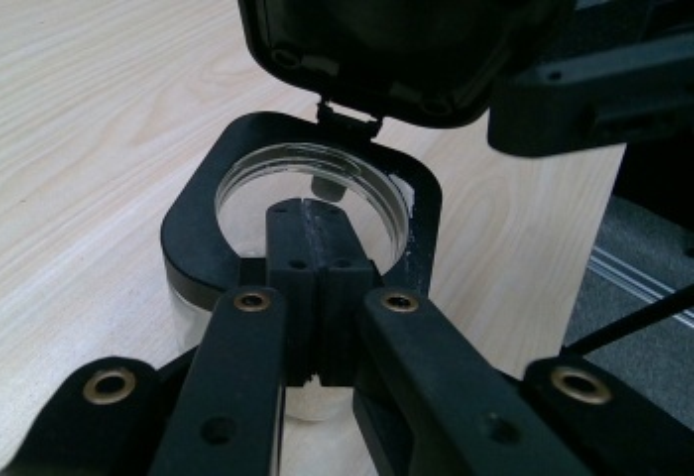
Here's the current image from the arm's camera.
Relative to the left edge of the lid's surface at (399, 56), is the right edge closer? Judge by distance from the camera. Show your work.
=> Normal (right, down, forward): [-0.32, 0.88, -0.34]
Result: Yes.
